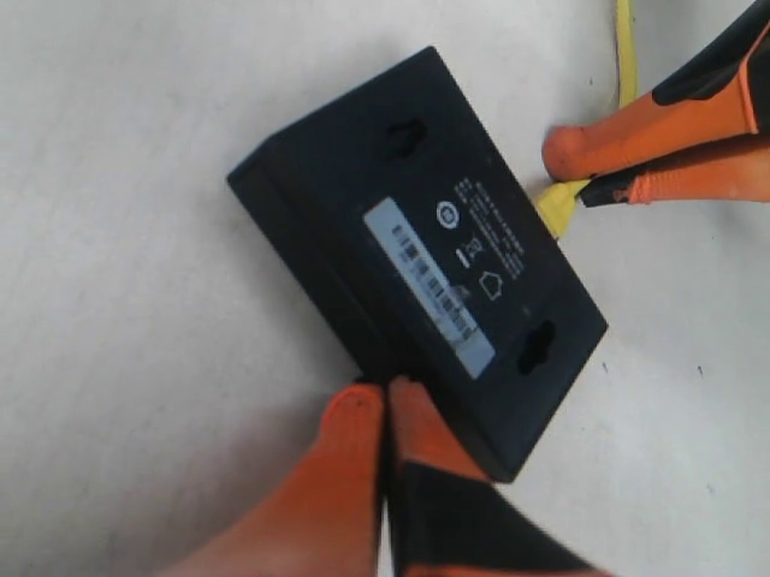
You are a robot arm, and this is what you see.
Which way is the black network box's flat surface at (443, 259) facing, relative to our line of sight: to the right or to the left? right
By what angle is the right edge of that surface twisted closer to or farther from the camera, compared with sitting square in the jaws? farther by 35 deg
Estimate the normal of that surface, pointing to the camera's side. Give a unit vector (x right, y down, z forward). x=0.58, y=-0.19, z=-0.79
